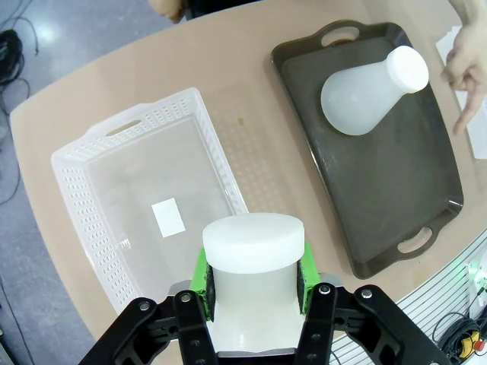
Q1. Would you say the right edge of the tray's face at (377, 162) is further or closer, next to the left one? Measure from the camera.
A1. Further

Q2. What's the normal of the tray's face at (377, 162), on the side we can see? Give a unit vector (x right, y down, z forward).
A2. (0.13, 0.02, -0.99)

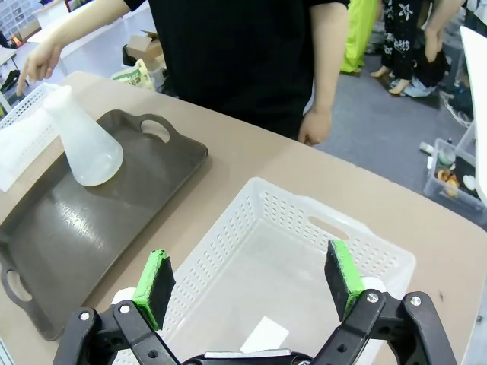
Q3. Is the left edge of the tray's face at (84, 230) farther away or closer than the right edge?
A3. Farther away

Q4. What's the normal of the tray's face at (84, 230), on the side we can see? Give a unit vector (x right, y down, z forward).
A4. (-0.09, -0.58, -0.81)

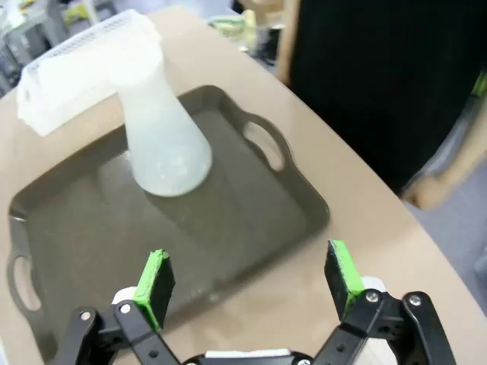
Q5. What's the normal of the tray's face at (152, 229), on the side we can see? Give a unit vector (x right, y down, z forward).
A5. (-0.04, -0.49, -0.87)

